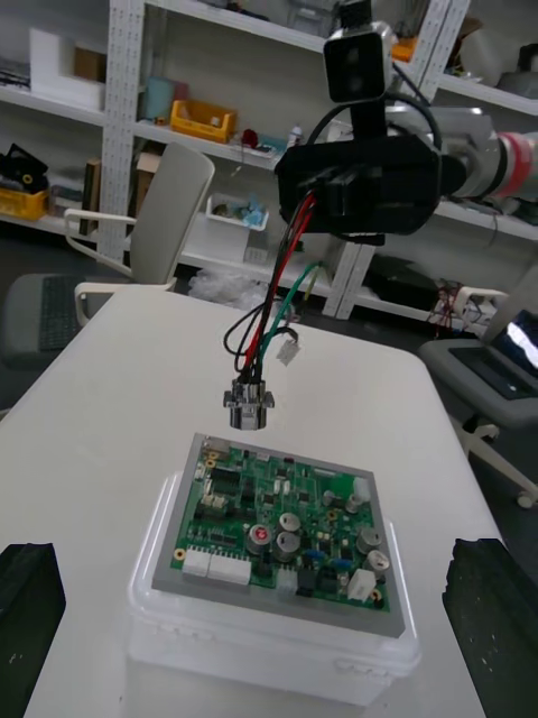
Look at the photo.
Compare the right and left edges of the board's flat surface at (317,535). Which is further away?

The right edge

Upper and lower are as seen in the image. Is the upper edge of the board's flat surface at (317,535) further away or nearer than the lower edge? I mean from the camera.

Further away

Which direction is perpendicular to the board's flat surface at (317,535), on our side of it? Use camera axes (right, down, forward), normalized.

(0.23, -0.86, -0.46)

